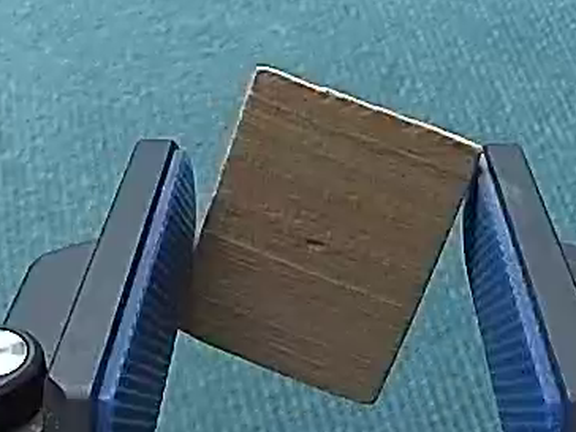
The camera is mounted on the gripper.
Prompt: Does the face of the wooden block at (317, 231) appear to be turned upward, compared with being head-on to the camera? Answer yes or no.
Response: no

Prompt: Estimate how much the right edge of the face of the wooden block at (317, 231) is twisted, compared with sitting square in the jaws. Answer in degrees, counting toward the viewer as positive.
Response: 11

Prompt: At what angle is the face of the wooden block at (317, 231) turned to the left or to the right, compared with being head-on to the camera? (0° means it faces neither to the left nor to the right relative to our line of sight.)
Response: to the left by 11 degrees

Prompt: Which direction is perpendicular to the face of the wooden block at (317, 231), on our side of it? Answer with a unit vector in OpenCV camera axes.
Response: [-0.21, 0.28, -0.94]

